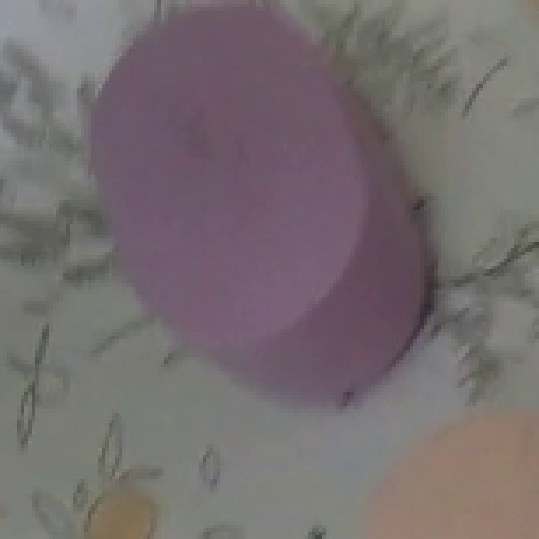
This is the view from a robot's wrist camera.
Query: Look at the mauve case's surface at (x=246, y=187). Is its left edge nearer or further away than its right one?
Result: Further away.
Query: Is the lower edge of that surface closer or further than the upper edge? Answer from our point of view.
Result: Closer.
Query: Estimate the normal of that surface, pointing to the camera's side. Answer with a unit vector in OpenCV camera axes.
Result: [-0.51, -0.46, -0.72]
